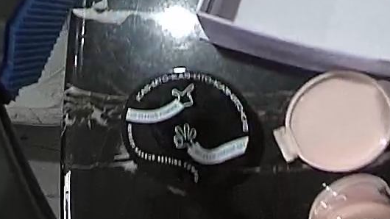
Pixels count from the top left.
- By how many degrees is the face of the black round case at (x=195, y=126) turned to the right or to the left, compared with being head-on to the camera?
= left by 6 degrees
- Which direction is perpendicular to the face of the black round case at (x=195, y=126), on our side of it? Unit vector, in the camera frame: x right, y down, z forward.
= [-0.10, -0.01, -1.00]
